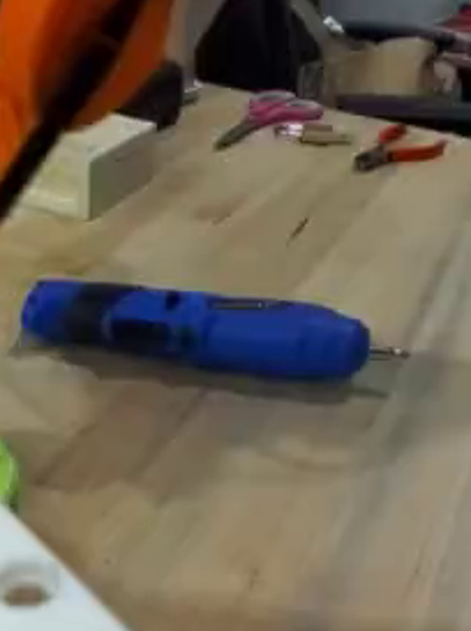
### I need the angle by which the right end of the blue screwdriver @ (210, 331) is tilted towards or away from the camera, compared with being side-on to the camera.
5 deg towards the camera

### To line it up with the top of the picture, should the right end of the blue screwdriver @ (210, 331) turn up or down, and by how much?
Turn it 8 deg up

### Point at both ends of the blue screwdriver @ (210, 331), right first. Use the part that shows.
(406, 360) and (23, 304)

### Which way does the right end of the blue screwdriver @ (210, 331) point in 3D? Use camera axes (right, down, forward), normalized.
x=0.99, y=0.14, z=-0.06

